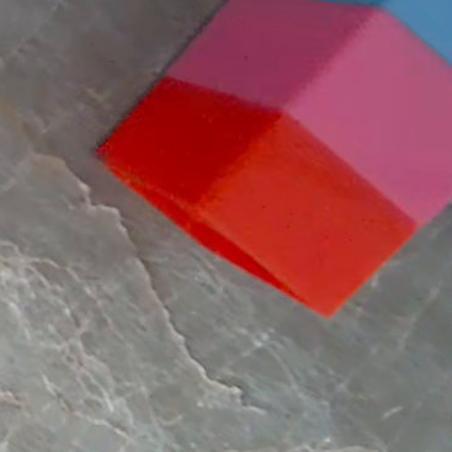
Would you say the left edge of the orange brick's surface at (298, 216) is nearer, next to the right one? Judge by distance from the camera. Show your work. Normal (right, down, forward): [0.55, 0.30, -0.78]
Result: Yep
